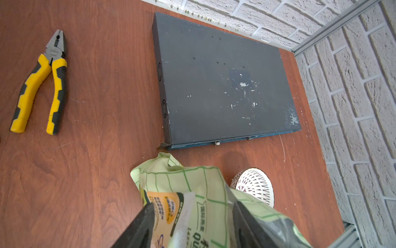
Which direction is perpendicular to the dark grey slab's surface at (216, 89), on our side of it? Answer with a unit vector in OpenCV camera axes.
x=0.43, y=-0.25, z=-0.87
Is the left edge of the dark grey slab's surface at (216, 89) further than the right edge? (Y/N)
N
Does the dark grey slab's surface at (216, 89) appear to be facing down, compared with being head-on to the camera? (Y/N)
N
